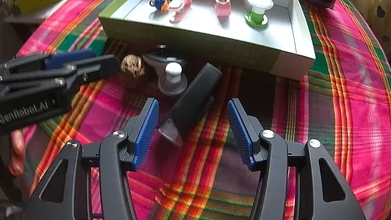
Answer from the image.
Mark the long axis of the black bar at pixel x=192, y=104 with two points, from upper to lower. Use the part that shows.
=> x=215, y=67 and x=167, y=140
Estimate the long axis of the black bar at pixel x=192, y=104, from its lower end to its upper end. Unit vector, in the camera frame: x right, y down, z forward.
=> x=0.54, y=-0.83, z=0.16
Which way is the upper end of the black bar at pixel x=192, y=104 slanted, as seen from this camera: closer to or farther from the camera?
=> Farther.
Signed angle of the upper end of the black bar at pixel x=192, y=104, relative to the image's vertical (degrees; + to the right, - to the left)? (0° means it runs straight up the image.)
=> 34
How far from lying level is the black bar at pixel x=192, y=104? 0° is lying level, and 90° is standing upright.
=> 9°.
